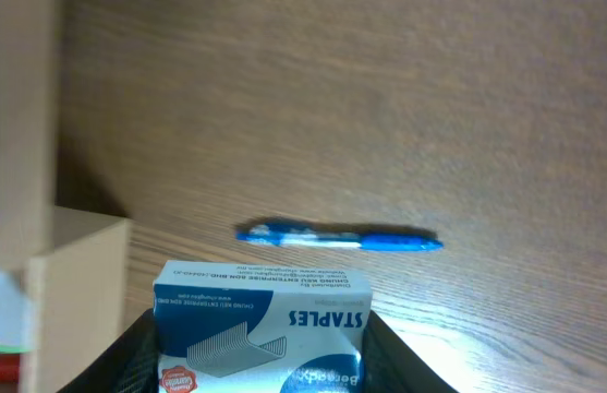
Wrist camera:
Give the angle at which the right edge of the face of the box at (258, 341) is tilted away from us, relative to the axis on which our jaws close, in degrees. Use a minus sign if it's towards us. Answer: 0
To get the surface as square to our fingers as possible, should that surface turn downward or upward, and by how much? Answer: turn it downward by 18°
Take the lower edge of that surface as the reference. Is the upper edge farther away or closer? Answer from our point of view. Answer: closer
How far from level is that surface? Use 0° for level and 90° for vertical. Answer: 4°
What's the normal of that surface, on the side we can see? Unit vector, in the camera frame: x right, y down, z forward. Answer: [0.11, 0.12, -0.99]
